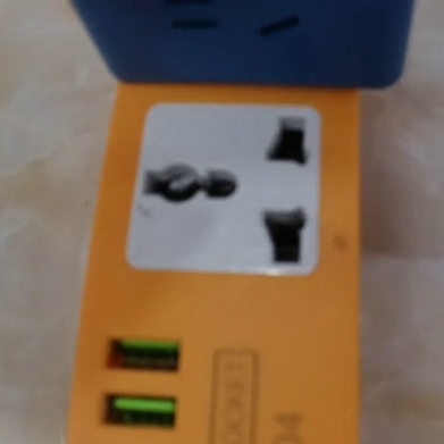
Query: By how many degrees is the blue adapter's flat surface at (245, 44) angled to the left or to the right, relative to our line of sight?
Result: 10° left.
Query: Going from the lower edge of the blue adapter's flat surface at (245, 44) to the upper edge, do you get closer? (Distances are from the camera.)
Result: Yes.
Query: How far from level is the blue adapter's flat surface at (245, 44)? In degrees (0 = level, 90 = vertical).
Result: 85°.
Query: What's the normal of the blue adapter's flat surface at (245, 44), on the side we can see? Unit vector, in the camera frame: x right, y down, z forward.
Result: [-0.12, 0.89, -0.45]
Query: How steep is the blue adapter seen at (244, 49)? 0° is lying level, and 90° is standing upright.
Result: 3°.
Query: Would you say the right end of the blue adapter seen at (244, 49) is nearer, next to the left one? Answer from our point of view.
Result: Yes.
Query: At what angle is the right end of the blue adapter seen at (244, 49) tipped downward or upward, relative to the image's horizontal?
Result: 1° up.
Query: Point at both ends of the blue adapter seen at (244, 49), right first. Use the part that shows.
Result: (411, 52) and (75, 55)
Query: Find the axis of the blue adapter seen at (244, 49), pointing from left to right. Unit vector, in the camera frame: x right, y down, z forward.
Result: [0.97, 0.03, -0.22]
